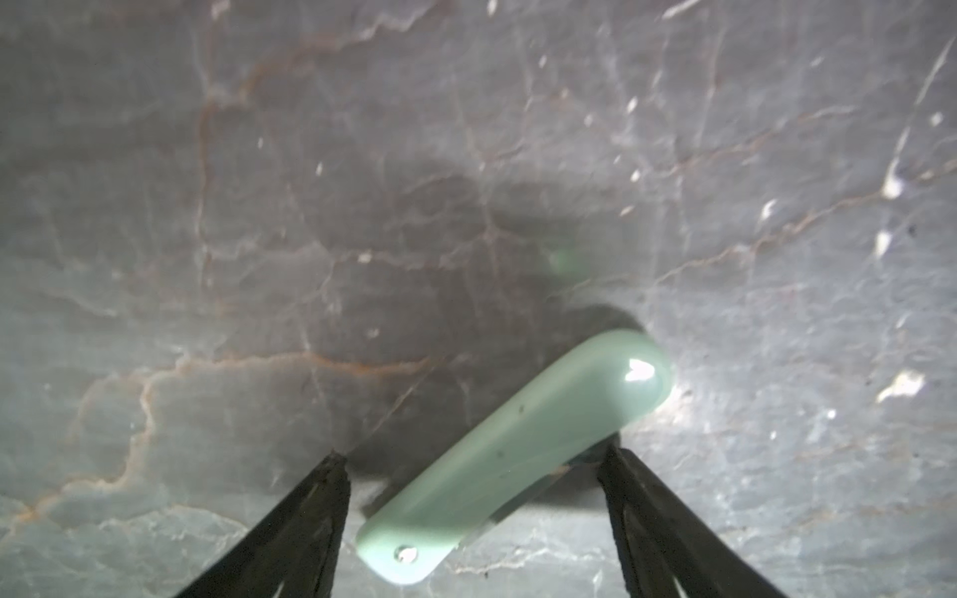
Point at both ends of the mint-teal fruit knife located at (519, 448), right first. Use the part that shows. (654, 343) and (363, 569)
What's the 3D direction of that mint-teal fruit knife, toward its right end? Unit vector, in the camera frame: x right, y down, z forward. x=0.75, y=-0.63, z=-0.19
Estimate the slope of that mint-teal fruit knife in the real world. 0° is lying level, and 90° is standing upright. 0 degrees
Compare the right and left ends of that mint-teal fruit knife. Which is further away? the left end
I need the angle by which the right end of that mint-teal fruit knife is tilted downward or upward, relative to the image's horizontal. 38 degrees upward
